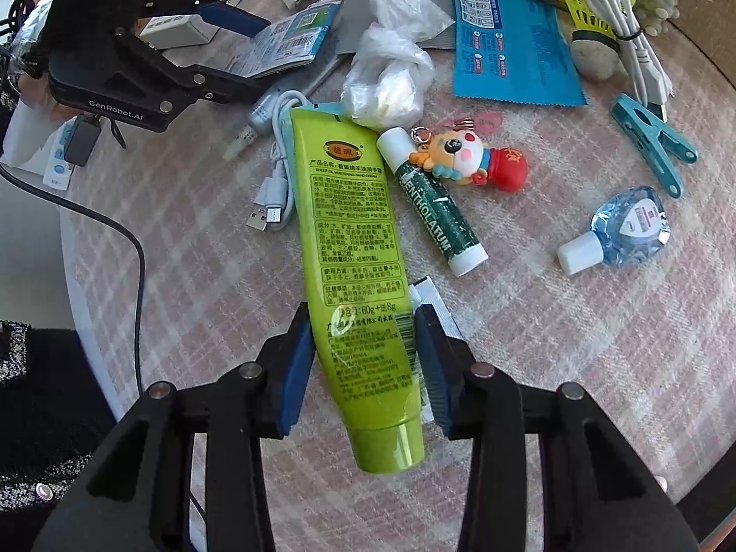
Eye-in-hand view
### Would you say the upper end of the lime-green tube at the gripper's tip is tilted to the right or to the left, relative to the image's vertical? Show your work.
Ends: upper (330,103); lower (392,472)
Result: Left.

